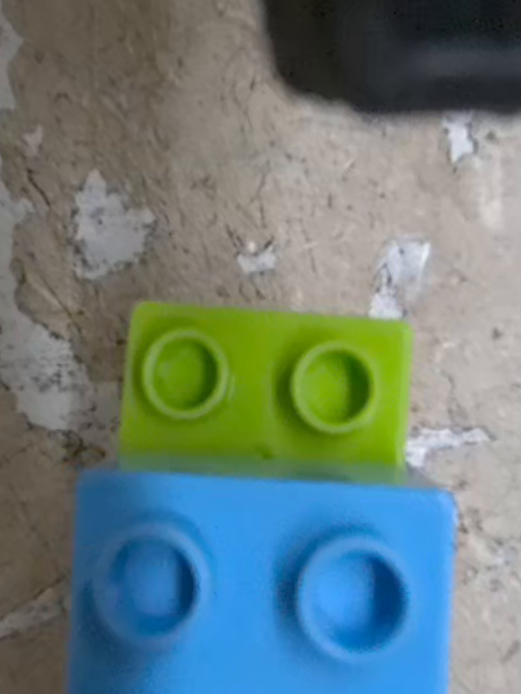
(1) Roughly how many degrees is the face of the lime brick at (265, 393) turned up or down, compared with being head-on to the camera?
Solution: 10 degrees up
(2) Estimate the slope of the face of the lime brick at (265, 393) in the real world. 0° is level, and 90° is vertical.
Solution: 7 degrees
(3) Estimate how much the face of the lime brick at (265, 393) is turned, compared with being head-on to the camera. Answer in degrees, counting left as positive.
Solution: 2
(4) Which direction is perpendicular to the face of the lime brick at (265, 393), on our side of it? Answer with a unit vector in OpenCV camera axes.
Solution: [-0.04, -0.22, -0.97]
